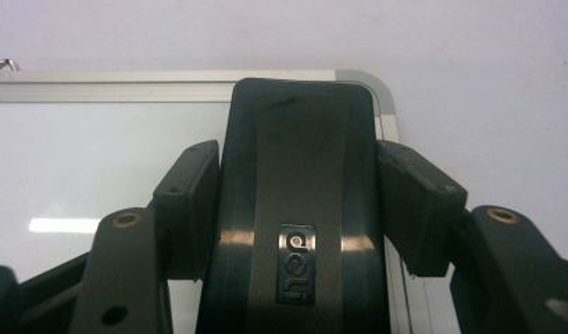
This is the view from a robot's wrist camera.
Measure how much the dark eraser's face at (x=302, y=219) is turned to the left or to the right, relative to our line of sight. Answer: 5° to the right
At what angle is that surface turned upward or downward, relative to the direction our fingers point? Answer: 44° upward
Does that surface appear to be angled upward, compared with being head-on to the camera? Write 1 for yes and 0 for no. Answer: 1
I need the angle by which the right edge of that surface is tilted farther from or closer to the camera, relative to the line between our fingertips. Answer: 1° closer to the camera
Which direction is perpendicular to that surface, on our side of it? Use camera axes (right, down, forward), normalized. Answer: x=0.02, y=-0.44, z=-0.90
